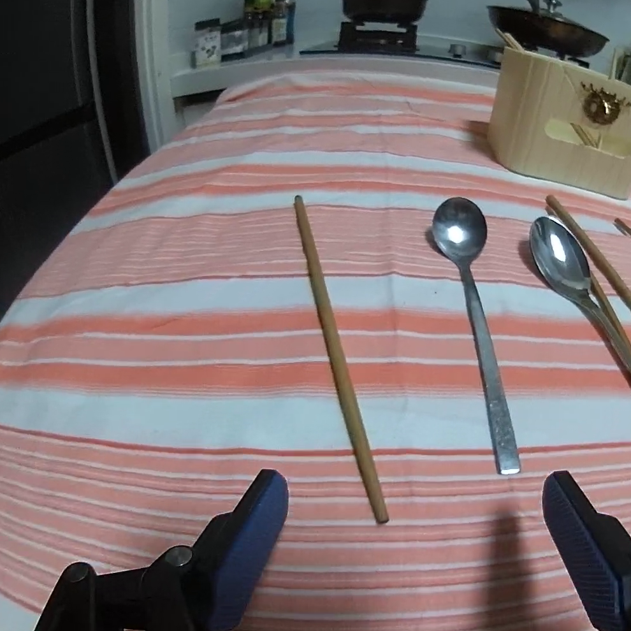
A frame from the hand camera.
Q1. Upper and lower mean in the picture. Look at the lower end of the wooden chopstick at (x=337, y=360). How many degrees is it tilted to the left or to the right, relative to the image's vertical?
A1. right by 15°

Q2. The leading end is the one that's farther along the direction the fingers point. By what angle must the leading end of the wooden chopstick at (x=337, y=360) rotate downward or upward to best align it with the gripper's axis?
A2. turn it down by 38°

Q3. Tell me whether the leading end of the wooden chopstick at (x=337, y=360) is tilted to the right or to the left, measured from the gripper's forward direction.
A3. left

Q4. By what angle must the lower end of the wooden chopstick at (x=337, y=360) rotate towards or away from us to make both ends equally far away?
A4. turn it away from us by 49°

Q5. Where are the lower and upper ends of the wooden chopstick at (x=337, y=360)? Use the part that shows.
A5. (x=384, y=522) and (x=298, y=195)

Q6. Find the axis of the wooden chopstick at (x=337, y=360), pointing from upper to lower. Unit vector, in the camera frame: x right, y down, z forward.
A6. [0.15, 0.67, -0.72]

